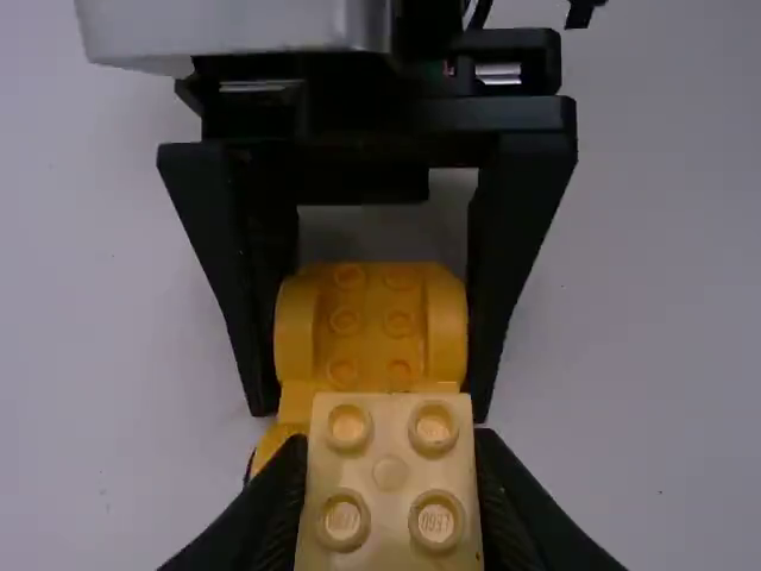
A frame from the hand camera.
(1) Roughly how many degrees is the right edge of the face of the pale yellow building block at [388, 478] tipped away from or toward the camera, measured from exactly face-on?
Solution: Toward by 2°.
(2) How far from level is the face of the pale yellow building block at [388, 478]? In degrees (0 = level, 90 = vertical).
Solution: 3°.
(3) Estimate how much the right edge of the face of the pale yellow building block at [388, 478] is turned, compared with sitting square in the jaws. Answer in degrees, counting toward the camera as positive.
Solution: 1
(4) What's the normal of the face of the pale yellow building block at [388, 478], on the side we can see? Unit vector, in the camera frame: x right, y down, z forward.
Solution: (-0.04, -0.49, -0.87)
